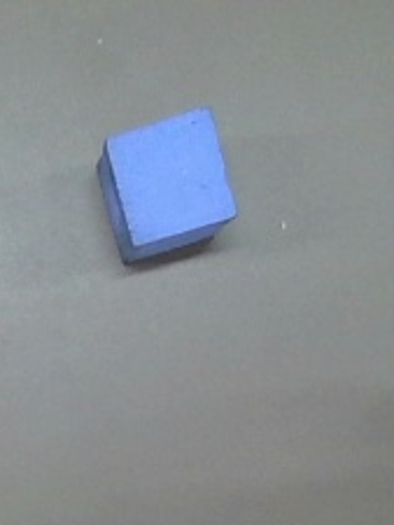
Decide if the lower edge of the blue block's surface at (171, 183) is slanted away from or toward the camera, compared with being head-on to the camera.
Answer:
Toward the camera
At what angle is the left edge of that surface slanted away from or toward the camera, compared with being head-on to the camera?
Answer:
5 degrees toward the camera
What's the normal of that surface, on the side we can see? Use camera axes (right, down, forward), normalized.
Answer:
(0.12, -0.08, -0.99)
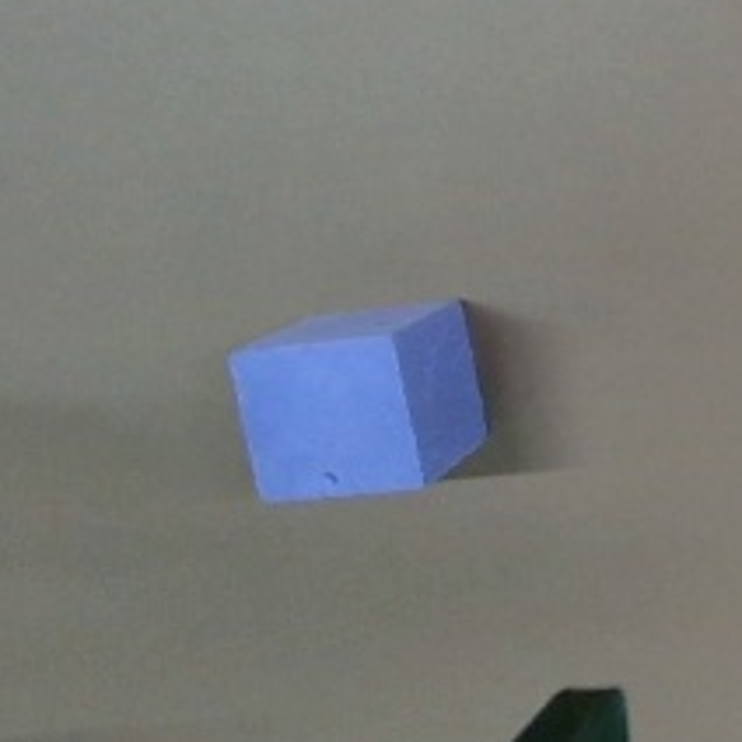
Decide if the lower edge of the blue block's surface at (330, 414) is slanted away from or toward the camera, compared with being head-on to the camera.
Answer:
Away from the camera
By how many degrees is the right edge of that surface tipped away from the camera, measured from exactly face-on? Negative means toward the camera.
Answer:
-28
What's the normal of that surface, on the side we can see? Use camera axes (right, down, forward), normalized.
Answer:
(-0.44, 0.25, -0.86)
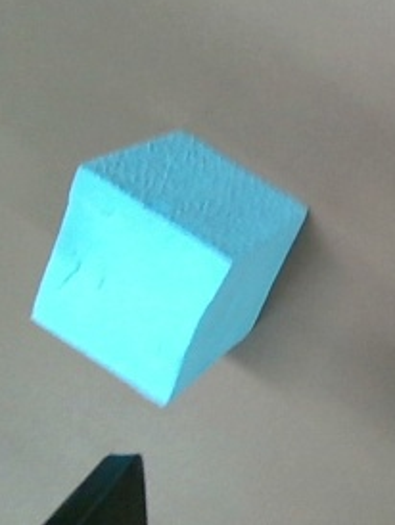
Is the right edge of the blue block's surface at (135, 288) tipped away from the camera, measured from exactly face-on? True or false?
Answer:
False
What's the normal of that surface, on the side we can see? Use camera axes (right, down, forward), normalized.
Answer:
(-0.52, 0.33, -0.79)
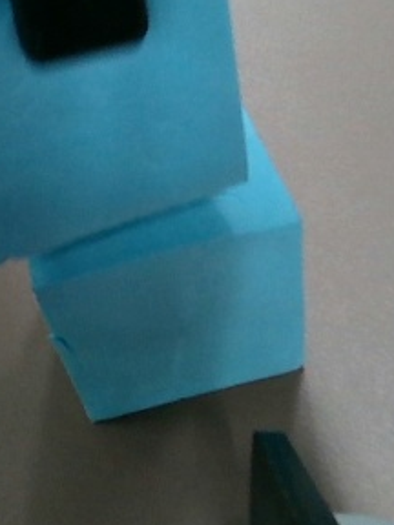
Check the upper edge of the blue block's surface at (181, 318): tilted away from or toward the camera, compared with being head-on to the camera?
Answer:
Toward the camera
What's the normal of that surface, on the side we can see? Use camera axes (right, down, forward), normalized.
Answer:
(0.24, 0.68, -0.69)
